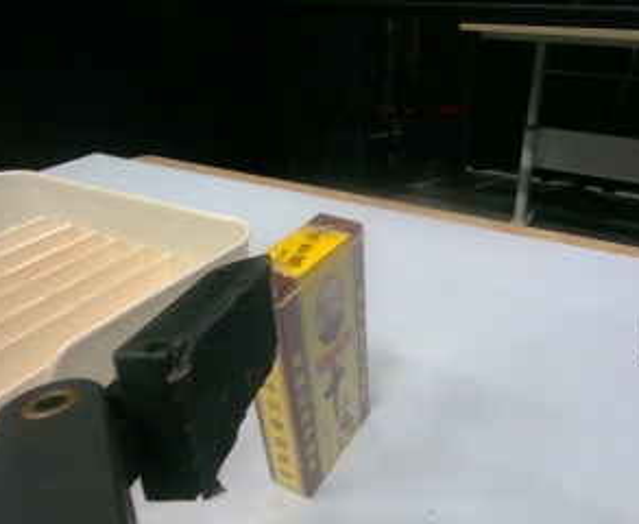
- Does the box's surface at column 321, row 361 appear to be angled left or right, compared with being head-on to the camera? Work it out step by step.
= Normal (right, down, forward): x=0.81, y=0.25, z=-0.54
Result: Right.
